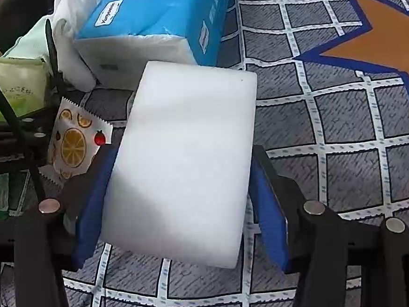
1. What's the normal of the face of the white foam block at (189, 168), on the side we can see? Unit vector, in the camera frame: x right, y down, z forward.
x=0.01, y=-0.35, z=-0.94
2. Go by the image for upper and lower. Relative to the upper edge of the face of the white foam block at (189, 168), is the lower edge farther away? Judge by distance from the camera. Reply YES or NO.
NO
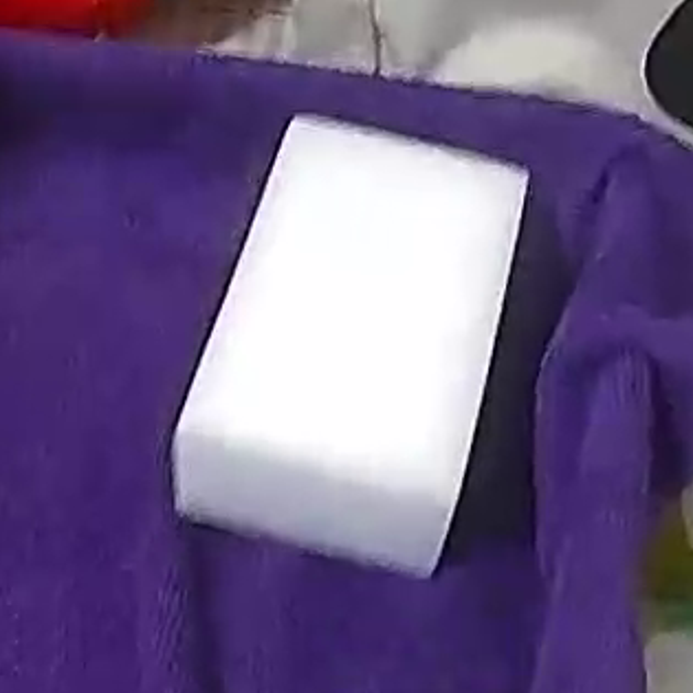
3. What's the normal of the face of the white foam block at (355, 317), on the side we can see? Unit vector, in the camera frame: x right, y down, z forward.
x=0.06, y=-0.57, z=-0.82
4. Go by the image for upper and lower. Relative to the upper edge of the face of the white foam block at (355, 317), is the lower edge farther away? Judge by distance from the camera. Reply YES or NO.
NO
